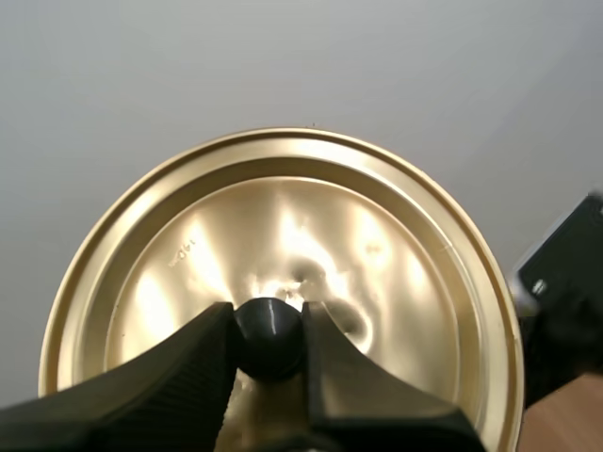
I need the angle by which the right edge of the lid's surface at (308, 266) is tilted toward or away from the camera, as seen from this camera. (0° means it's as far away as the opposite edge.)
2 deg toward the camera
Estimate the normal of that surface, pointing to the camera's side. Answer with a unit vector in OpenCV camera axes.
(-0.05, -0.25, -0.97)
